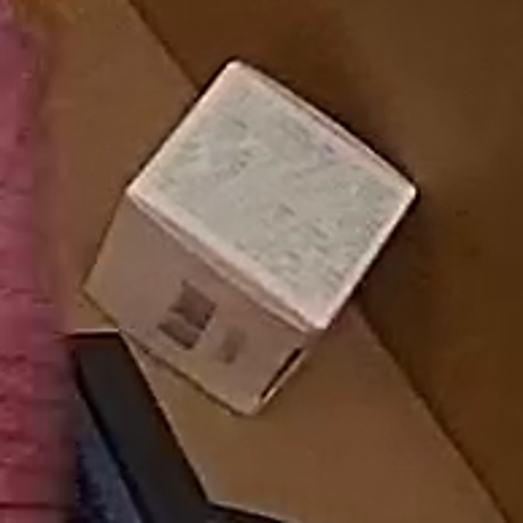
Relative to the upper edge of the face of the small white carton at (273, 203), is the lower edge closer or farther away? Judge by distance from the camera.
Closer

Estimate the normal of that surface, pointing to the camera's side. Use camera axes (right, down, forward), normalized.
[0.22, -0.40, -0.89]

